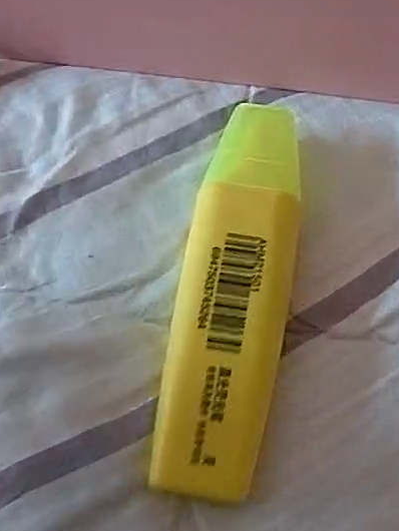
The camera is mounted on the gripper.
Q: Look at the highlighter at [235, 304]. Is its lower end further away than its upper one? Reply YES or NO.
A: NO
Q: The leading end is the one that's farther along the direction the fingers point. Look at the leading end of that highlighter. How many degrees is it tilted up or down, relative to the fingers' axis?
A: up by 37°
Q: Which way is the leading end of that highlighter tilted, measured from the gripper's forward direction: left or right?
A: right
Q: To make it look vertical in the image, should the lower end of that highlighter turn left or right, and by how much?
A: turn it right by 10°
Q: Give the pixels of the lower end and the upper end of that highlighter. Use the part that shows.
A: [198, 500] and [268, 105]
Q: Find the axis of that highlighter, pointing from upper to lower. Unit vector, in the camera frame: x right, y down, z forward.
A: [-0.19, 0.90, -0.39]
